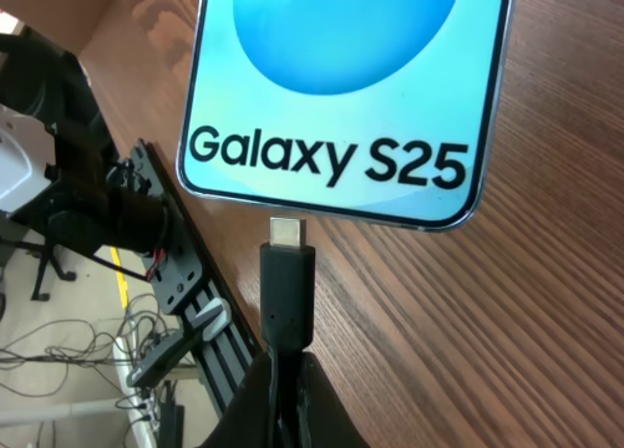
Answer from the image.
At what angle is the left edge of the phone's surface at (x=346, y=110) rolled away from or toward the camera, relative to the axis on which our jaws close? Away by 20°
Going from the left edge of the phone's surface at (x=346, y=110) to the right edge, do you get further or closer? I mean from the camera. Closer
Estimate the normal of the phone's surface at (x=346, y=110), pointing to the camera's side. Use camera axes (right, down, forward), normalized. x=-0.29, y=-0.06, z=-0.96
